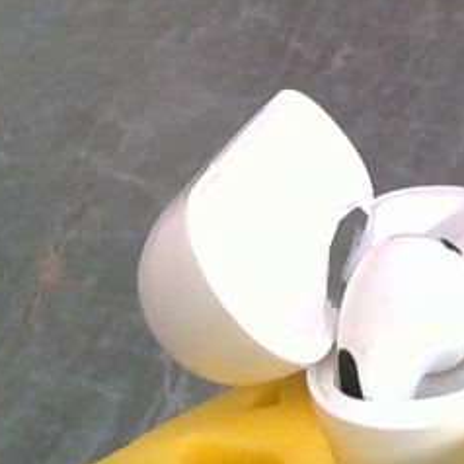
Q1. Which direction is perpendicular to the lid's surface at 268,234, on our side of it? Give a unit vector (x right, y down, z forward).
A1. [0.69, -0.55, -0.47]

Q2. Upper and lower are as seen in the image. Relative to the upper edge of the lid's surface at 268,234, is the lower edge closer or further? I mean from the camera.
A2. Closer.

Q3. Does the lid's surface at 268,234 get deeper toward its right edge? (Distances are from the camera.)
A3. Yes.

